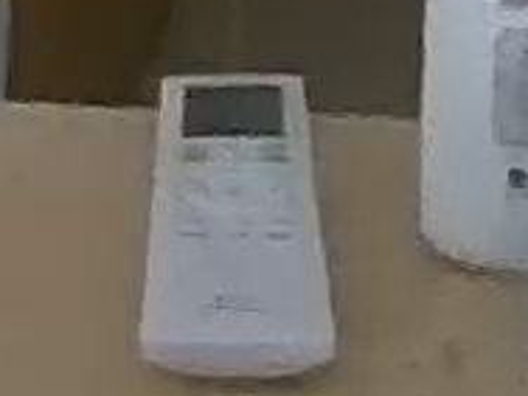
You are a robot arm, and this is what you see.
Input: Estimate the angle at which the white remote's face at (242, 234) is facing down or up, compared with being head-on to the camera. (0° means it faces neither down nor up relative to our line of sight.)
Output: 64 degrees up.
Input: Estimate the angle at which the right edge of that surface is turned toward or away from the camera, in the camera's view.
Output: 3 degrees away.
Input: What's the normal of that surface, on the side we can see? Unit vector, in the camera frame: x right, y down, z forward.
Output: x=0.03, y=-0.91, z=-0.42
